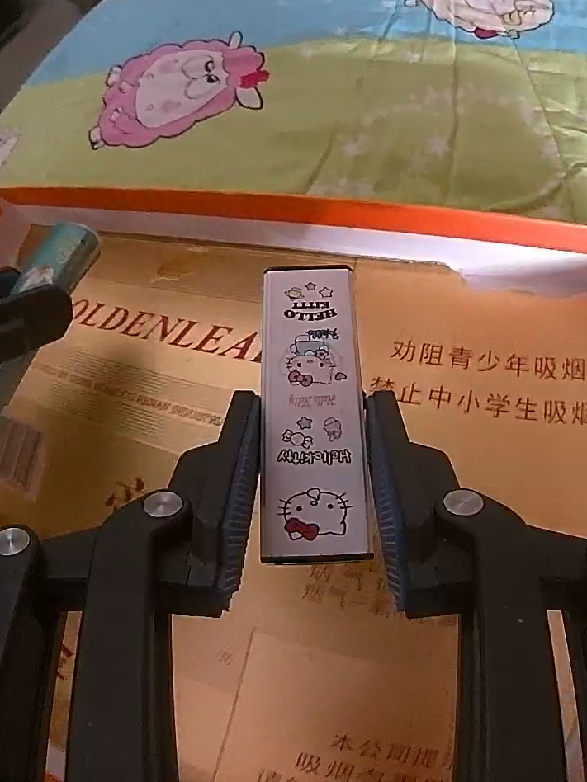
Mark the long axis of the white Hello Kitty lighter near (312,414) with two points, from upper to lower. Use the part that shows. (309,266) and (316,561)
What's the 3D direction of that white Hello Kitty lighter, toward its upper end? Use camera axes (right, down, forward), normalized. x=-0.01, y=-0.94, z=0.35
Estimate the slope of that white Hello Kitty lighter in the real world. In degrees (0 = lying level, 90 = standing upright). 1°
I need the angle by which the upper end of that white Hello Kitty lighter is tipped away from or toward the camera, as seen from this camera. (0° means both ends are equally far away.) 20° away
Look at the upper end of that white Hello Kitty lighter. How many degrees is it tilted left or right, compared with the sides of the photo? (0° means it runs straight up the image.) 1° left
